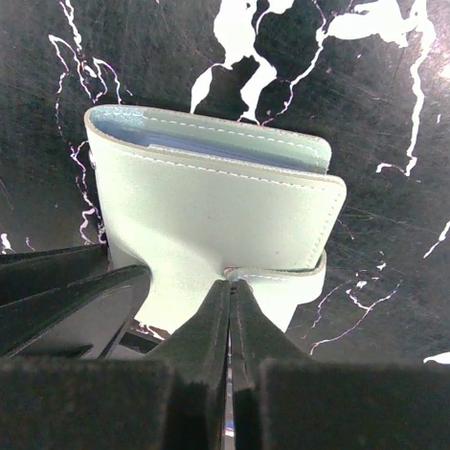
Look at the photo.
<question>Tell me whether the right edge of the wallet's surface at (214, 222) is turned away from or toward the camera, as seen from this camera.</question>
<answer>Toward</answer>
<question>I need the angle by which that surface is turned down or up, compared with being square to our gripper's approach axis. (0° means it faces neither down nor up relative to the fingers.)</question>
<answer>Up by 4 degrees</answer>
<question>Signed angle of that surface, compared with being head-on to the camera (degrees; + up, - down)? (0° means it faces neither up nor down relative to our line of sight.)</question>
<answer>-45</answer>
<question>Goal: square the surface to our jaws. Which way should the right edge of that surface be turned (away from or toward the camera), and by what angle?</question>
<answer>Turn it away from the camera by 11 degrees</answer>
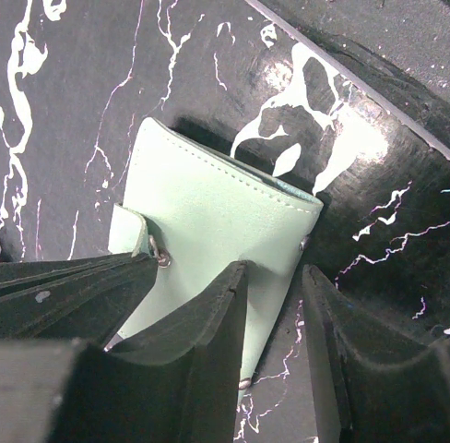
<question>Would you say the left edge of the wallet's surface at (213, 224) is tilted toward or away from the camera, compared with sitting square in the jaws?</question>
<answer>Away</answer>
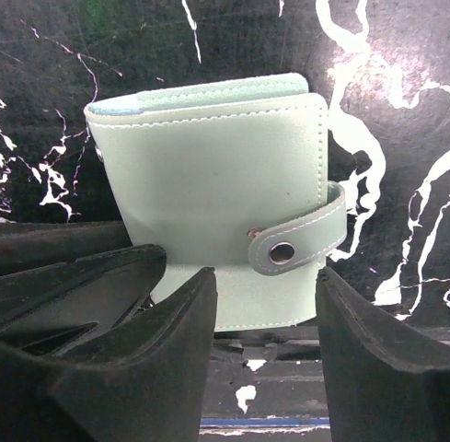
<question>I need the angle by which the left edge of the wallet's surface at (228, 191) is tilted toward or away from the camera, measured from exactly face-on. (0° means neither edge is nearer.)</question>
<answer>Away by 5 degrees</answer>
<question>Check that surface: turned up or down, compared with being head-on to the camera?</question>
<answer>Down</answer>
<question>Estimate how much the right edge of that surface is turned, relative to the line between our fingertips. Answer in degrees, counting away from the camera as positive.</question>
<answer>0</answer>
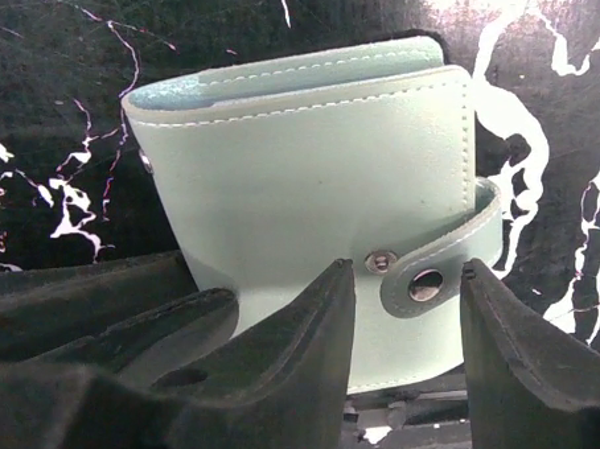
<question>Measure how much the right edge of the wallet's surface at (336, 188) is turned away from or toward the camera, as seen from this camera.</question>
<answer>Away by 4 degrees</answer>
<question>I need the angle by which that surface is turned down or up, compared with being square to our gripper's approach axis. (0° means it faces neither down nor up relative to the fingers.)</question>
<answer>Up by 16 degrees</answer>
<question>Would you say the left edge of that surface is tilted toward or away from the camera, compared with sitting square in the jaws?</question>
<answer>Toward</answer>
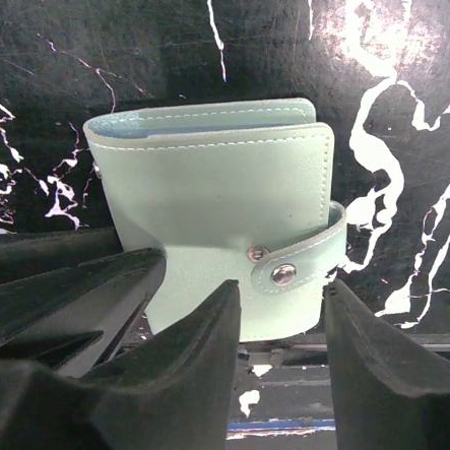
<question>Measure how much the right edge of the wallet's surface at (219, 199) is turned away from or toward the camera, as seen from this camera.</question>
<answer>Toward by 2 degrees</answer>
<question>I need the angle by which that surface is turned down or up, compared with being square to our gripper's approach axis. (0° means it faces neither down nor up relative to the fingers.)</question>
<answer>Up by 10 degrees</answer>
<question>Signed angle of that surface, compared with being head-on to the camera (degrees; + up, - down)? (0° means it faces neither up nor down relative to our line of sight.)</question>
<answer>-36</answer>
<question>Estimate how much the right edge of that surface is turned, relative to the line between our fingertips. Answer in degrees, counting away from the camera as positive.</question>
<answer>4</answer>
